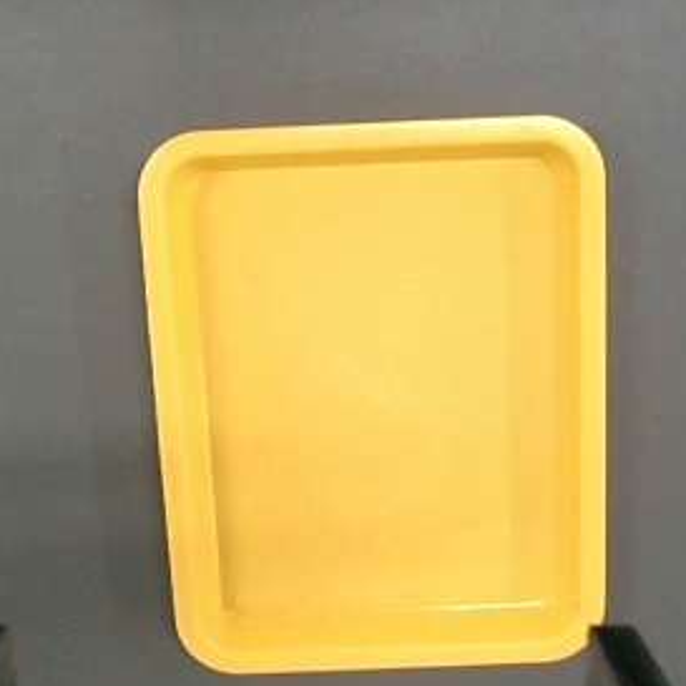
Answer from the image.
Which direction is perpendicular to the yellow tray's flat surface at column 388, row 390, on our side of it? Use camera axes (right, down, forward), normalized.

(-0.02, 0.20, -0.98)

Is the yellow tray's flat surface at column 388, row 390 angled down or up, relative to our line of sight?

down

